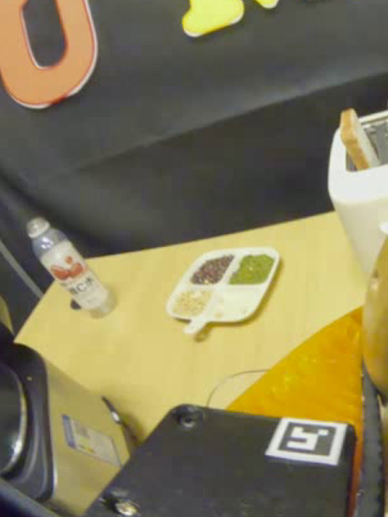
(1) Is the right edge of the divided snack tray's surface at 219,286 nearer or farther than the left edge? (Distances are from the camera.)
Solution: Nearer
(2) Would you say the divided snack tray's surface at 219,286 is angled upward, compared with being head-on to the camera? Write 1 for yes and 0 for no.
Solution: 1
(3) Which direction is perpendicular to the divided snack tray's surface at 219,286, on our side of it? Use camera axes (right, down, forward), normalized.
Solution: (-0.44, -0.74, -0.51)
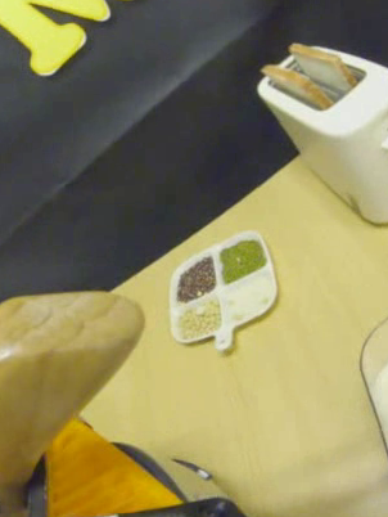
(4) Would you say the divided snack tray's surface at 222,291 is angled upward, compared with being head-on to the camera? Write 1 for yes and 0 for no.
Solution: 1
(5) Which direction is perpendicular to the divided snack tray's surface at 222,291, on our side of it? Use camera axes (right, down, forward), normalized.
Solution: (-0.54, -0.59, -0.59)
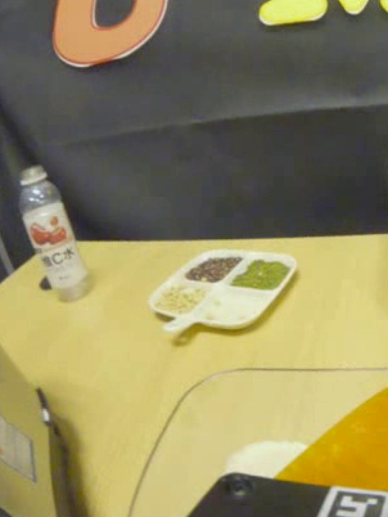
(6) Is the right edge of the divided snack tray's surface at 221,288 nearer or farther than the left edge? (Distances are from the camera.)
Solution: Nearer
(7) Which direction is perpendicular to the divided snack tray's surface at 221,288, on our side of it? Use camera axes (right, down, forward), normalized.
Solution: (-0.24, -0.87, -0.44)
